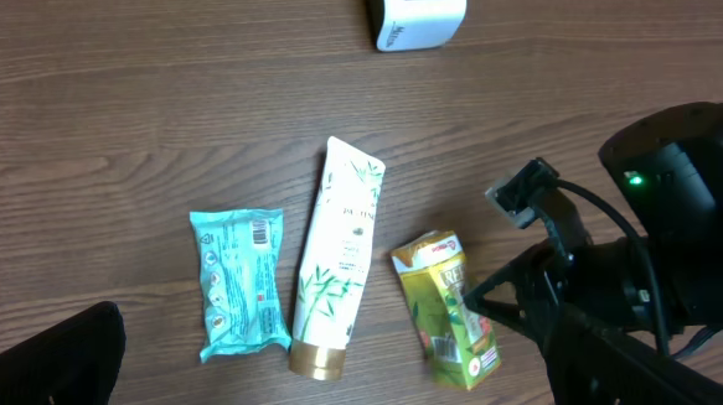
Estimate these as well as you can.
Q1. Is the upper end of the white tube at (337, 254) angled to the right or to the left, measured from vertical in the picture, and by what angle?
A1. 11 degrees right

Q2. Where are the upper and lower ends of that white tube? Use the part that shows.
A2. (359, 141) and (314, 377)

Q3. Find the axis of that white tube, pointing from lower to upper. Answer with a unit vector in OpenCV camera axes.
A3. (0.17, -0.95, 0.25)

